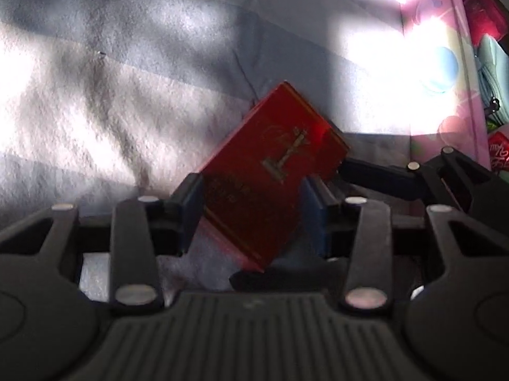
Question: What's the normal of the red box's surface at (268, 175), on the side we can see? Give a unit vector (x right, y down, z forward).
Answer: (0.41, -0.16, -0.90)

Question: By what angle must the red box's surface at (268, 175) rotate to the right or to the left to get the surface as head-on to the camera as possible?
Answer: turn it left by 26 degrees

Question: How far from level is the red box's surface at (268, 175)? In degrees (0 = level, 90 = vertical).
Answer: 10 degrees

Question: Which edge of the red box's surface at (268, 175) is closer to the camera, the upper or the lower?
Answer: lower

